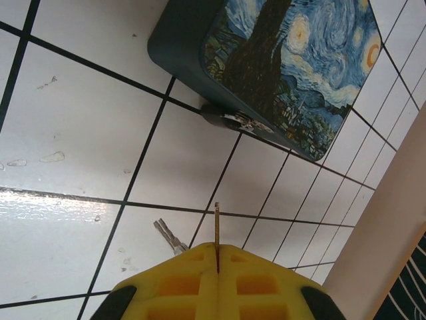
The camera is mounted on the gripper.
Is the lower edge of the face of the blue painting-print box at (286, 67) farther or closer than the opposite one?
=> farther
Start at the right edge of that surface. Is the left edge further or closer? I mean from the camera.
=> closer
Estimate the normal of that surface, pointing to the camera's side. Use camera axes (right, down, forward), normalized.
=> x=0.58, y=0.35, z=-0.73
